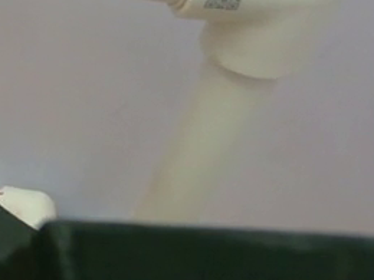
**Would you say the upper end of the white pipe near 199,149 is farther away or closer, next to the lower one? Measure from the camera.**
Closer

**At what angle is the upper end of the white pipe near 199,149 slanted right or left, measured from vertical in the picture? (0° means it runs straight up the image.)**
28° right

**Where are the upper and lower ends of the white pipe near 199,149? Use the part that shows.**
242,68 and 157,228

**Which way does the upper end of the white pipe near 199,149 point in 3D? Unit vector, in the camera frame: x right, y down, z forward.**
(0.34, -0.73, -0.60)

